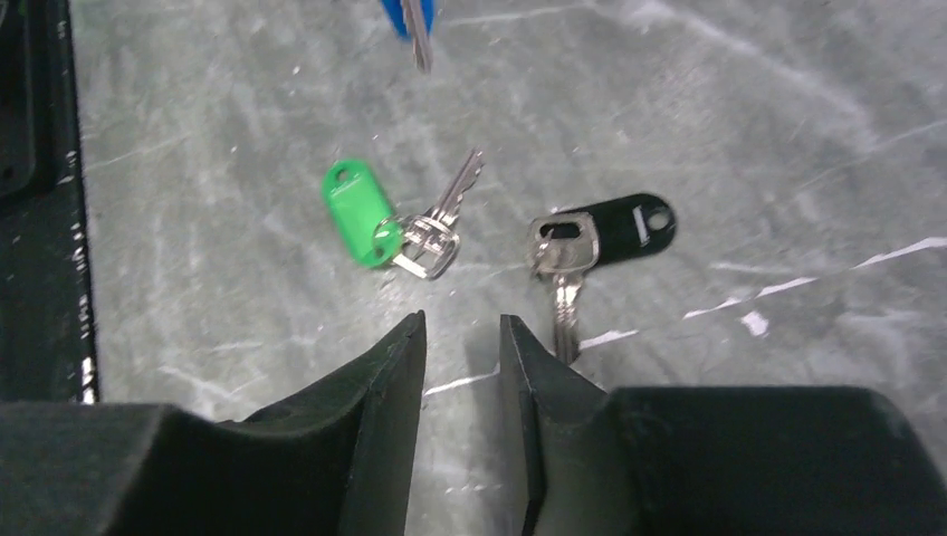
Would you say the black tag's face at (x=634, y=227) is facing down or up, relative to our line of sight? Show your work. Normal (right, down, forward): (-0.13, -0.15, -0.98)
Result: up
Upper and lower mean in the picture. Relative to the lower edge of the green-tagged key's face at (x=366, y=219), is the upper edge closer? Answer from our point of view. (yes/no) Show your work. Normal (right, down, forward): (-0.25, -0.18, -0.95)
Result: no
